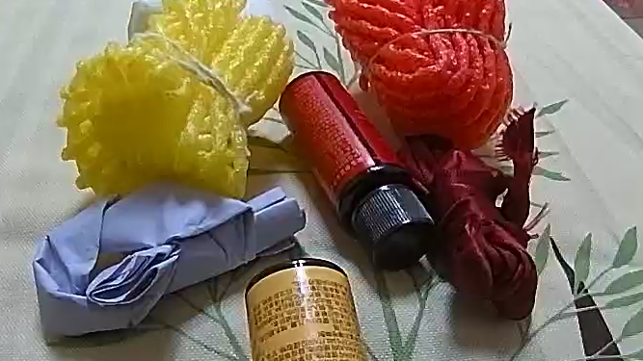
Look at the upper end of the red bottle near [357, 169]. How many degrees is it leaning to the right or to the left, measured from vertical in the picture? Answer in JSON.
{"direction": "left", "degrees": 34}
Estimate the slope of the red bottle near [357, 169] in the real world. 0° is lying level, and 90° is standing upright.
4 degrees.
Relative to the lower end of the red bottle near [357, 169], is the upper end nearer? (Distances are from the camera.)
No.
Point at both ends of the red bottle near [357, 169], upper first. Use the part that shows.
[295, 78] and [418, 262]
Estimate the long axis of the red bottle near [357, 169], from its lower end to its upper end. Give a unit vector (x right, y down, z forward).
x=-0.40, y=-0.67, z=0.62
